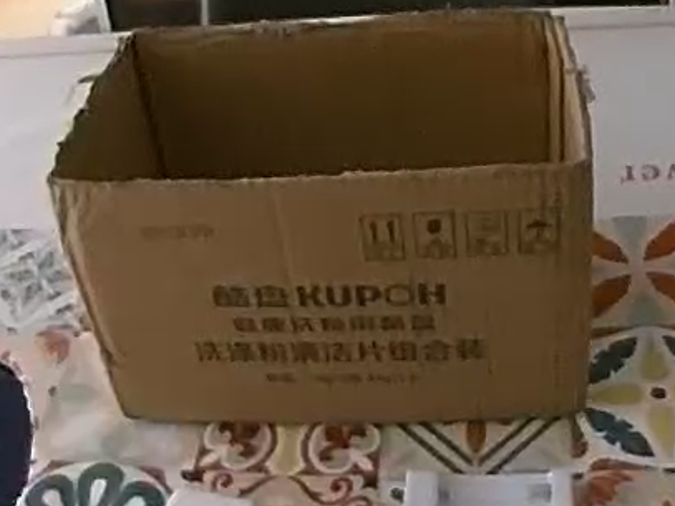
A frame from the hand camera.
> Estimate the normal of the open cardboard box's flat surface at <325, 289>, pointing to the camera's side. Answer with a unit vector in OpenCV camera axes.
(-0.11, 0.64, -0.76)
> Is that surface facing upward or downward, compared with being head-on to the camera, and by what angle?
42° downward
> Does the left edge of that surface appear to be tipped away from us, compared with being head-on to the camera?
yes
